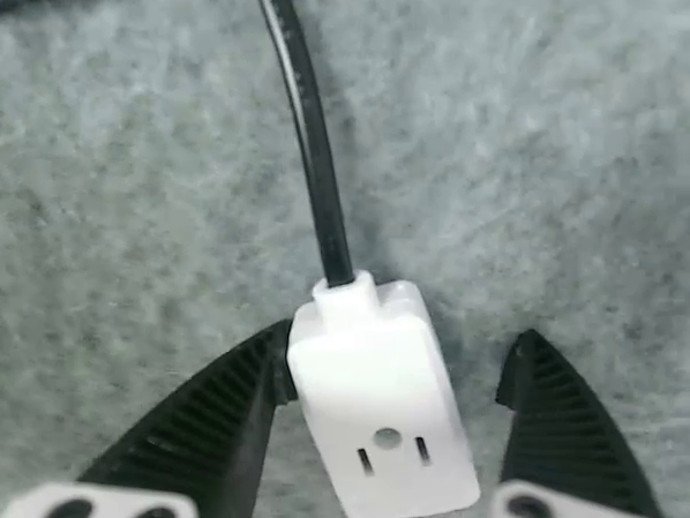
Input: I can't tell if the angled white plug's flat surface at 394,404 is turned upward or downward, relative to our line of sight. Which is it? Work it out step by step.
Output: Normal (right, down, forward): (-0.02, 0.44, -0.90)
Result: Down.
